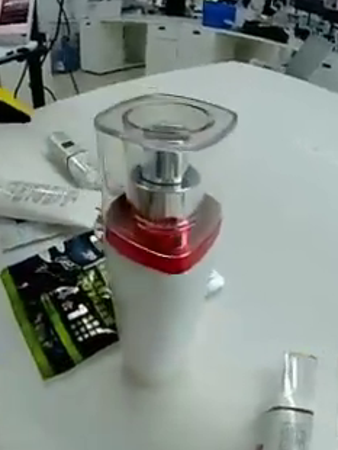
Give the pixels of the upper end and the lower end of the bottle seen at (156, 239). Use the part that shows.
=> (155, 94) and (159, 384)
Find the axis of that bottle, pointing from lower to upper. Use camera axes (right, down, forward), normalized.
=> (0.01, -0.81, -0.59)
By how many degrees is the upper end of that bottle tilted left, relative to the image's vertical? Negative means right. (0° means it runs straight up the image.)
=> 1
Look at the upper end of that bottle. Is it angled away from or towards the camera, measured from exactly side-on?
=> towards the camera
